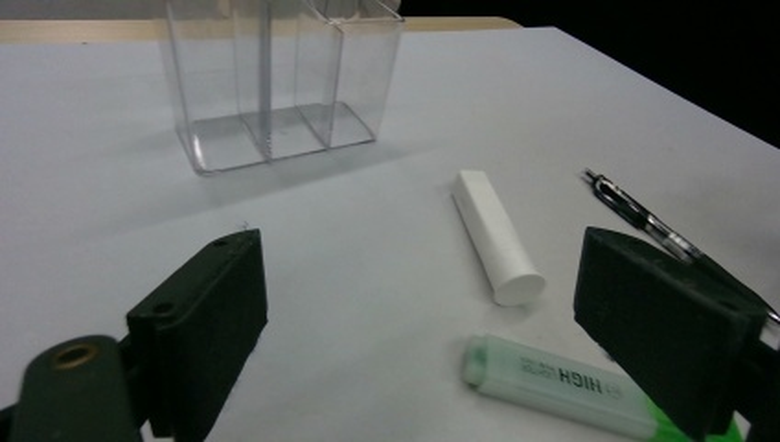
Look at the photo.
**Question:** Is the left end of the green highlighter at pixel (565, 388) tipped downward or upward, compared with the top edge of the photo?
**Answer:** Up

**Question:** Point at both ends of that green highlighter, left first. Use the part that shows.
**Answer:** (466, 357) and (690, 427)

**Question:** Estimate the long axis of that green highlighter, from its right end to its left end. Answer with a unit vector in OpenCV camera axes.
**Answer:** (-0.96, -0.30, 0.02)

